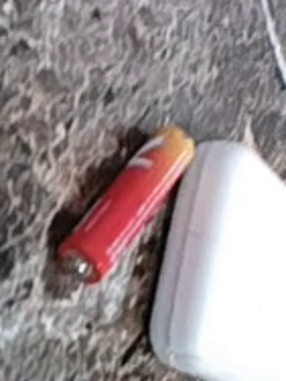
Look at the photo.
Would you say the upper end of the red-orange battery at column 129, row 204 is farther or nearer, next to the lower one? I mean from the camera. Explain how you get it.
Ends: upper column 184, row 133; lower column 72, row 274
Axis, lower to upper (right, down, forward): x=0.49, y=-0.59, z=0.64
Result: farther

